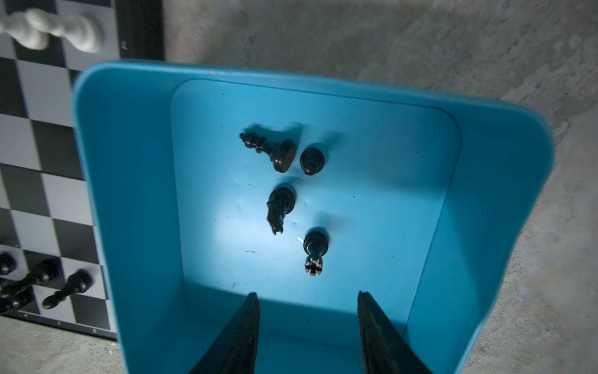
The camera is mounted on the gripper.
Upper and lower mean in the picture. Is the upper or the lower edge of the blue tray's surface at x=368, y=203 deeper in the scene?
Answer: The lower edge
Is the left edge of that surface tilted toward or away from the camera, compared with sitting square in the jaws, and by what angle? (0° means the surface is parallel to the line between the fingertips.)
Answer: Away from the camera by 5°
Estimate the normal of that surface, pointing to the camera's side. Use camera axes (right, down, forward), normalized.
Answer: [-0.11, 0.31, -0.94]
